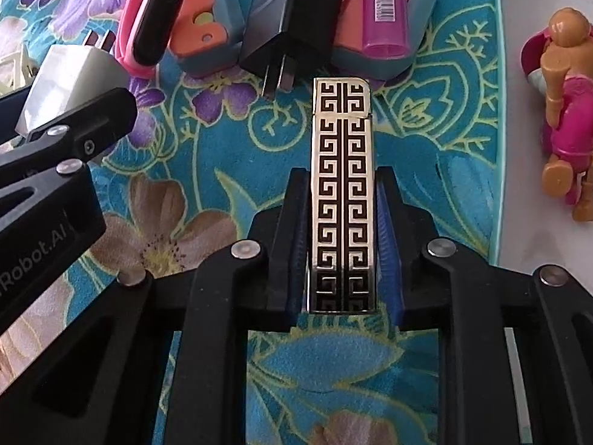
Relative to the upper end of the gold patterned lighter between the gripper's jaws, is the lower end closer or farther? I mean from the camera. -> closer
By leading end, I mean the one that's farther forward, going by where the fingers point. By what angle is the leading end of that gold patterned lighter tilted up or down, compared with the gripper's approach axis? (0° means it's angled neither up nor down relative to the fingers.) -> 48° up
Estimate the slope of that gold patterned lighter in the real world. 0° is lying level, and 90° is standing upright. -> 4°
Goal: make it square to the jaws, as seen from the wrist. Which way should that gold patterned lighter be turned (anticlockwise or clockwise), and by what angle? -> turn it 1° clockwise
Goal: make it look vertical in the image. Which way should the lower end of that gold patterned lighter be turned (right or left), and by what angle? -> turn it 1° left
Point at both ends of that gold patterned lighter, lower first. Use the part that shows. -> 344,314 and 341,77
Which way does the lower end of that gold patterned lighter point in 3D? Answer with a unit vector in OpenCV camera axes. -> [-0.02, 1.00, -0.10]
